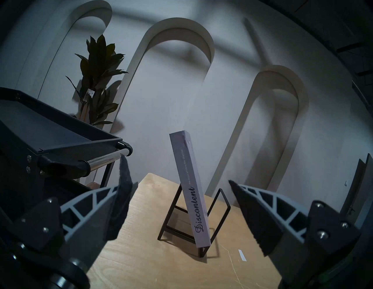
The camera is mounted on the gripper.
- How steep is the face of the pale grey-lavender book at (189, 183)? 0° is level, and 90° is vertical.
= 90 deg
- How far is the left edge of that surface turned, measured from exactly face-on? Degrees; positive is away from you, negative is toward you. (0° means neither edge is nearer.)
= 2
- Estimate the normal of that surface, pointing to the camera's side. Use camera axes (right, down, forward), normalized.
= [-0.05, 0.05, -1.00]
